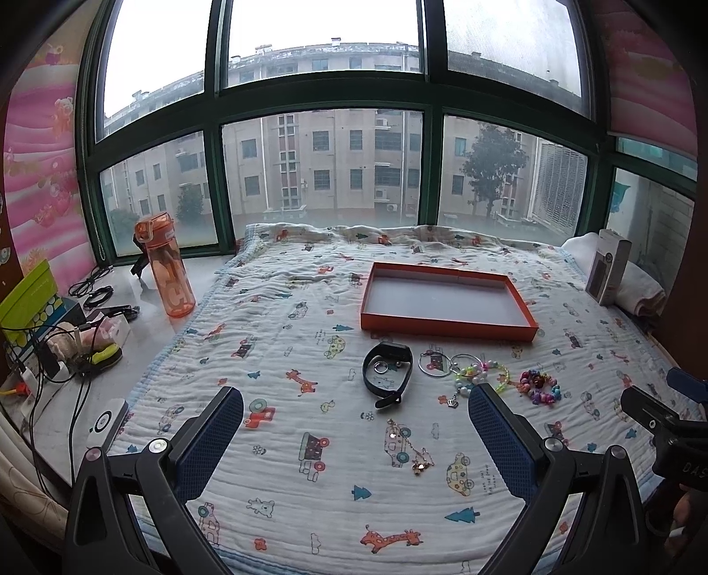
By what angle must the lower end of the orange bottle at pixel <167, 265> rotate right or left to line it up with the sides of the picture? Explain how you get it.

Ends: lower <184, 315>; upper <154, 213>
Result: Turn it left by 16 degrees.

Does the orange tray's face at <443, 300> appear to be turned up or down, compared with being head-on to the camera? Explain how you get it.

Normal (right, down, forward): (-0.02, -0.86, -0.50)
Result: Up.

